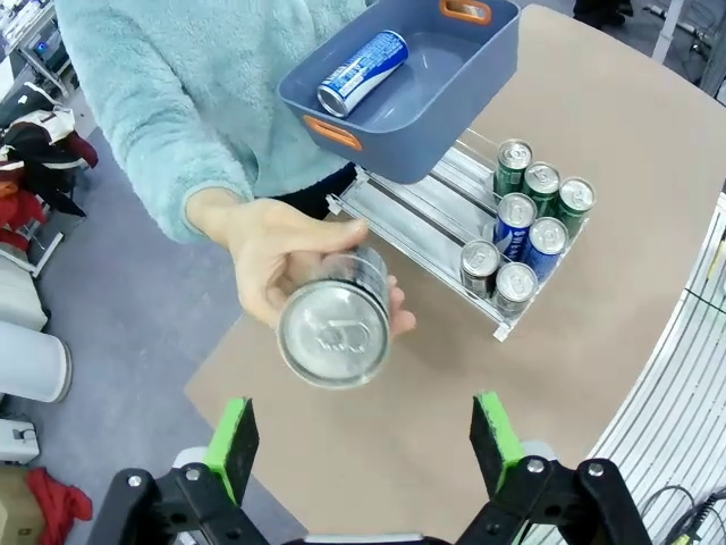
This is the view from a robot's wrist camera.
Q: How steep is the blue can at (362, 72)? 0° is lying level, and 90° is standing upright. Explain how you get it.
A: Ends: right (402, 37); left (324, 108)
Axis, left to right (right, down, forward): (0.64, -0.76, 0.13)
Up: (-0.23, -0.31, -0.92)
Result: 1°.
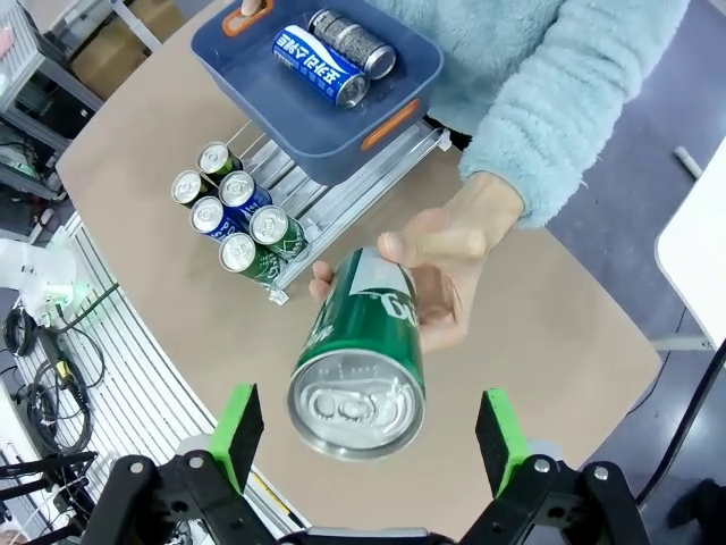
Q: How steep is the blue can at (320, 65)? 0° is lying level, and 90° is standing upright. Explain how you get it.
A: Ends: left (278, 33); right (361, 98)
Axis, right to left (right, down, forward): (-0.68, -0.72, 0.15)
Up: (-0.13, -0.16, -0.98)
Result: 3°.
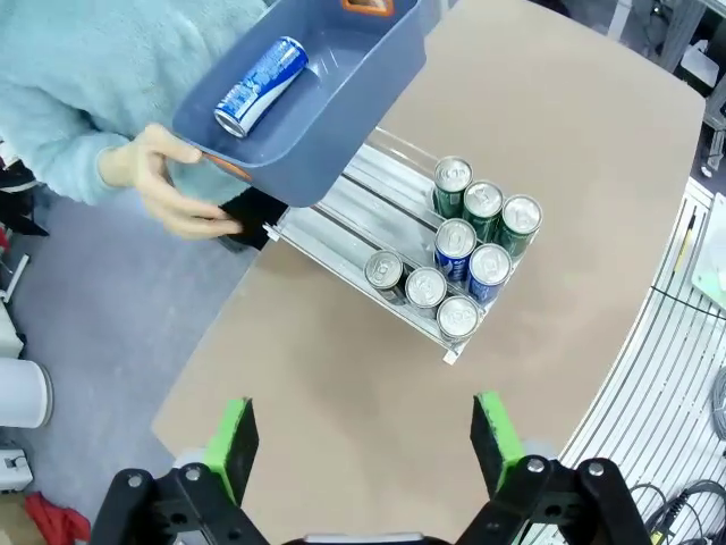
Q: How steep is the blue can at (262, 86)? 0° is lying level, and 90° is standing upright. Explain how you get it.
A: Ends: upper (300, 44); lower (226, 130)
Axis, lower to upper (right, down, forward): (0.55, -0.83, 0.11)
Up: (-0.20, -0.23, -0.95)
Result: 1°.
